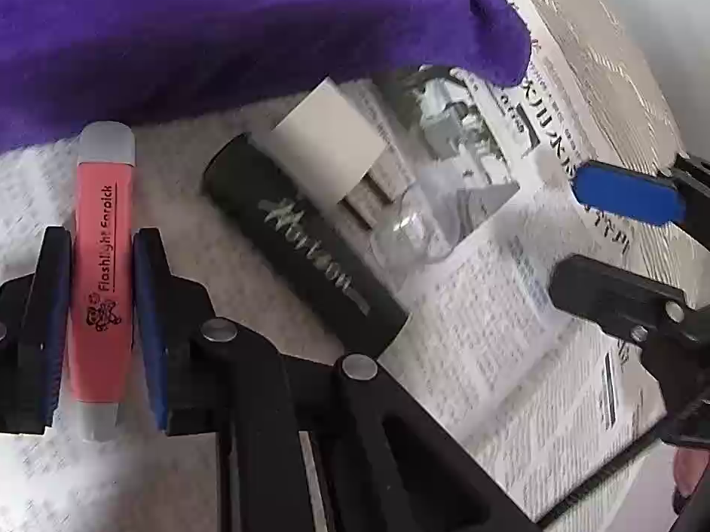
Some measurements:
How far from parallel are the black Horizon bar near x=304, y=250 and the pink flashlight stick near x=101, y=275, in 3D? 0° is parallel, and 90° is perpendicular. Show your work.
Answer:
Ends: upper x=215, y=154; lower x=389, y=346
Axis, lower to upper (right, down, forward): (-0.65, -0.71, -0.28)
Other ends: upper x=104, y=122; lower x=97, y=427
Other axis, lower to upper: (-0.13, -0.99, 0.10)
Result: 41 degrees
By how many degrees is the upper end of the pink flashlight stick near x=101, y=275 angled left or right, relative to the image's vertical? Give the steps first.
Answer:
Ends: upper x=104, y=122; lower x=97, y=427
Result: right by 1 degree
